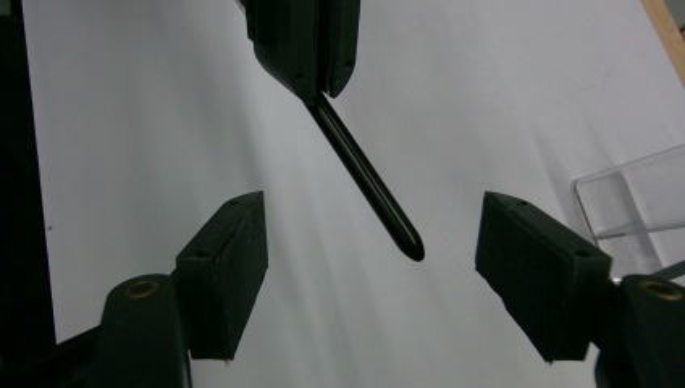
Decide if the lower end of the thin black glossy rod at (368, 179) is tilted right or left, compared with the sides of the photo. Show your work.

Ends: lower (421, 259); upper (314, 99)
Result: Right

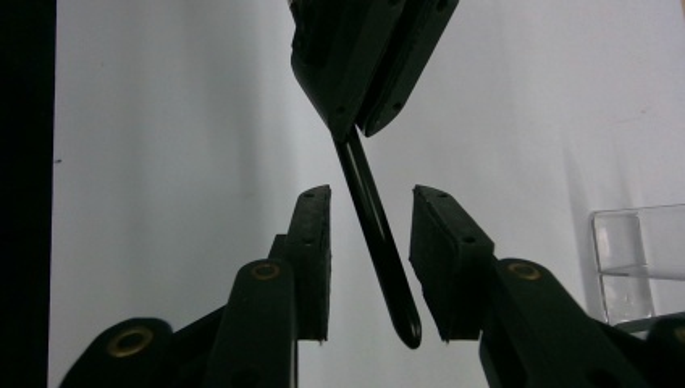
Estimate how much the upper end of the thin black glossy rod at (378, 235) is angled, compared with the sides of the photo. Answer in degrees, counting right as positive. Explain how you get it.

Ends: upper (343, 131); lower (415, 348)
Result: -18

